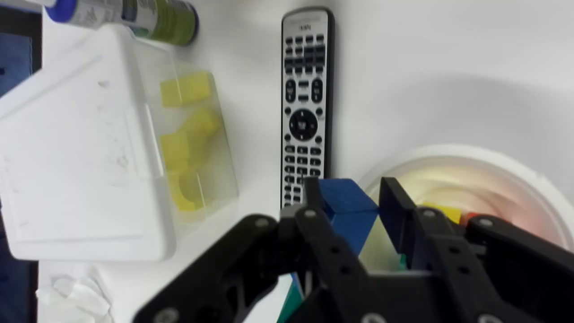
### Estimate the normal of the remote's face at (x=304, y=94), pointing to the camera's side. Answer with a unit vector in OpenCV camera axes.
x=-0.50, y=0.13, z=-0.85

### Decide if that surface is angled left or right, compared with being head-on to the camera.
left

